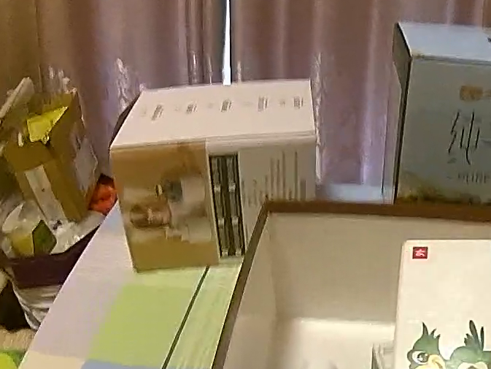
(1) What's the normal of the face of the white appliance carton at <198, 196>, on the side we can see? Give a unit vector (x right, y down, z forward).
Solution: (-0.04, 0.51, -0.86)
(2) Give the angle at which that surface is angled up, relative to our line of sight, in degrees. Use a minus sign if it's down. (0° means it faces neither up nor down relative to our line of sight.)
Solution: -32
